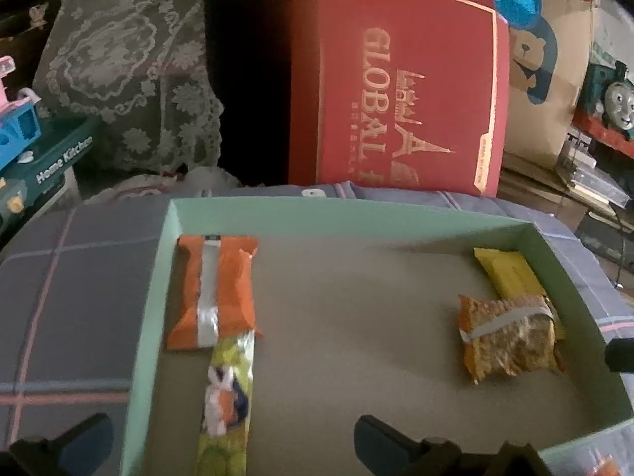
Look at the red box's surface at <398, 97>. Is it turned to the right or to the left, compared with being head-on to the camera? To the right
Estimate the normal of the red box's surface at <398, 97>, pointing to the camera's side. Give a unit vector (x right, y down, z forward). (0.09, 0.33, -0.94)
